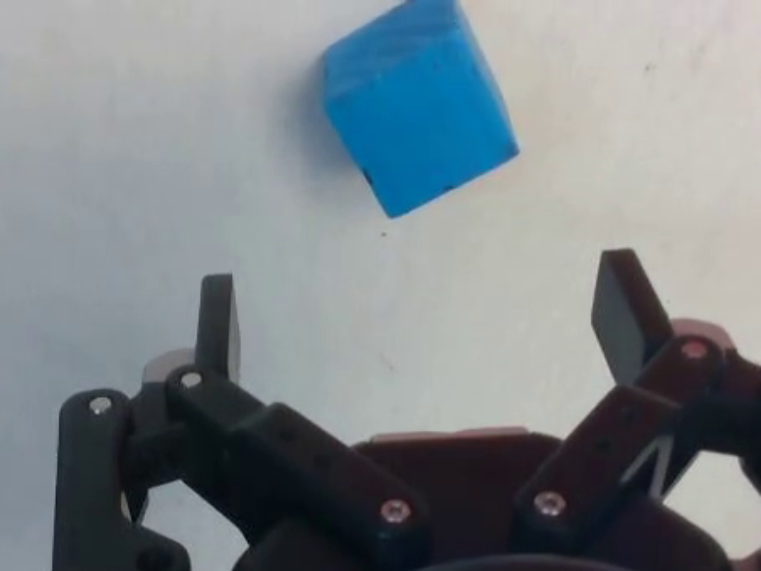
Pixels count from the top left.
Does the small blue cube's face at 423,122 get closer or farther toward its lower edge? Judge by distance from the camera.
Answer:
Farther.
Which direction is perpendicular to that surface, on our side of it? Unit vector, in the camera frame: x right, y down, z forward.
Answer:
[0.00, 0.56, -0.83]
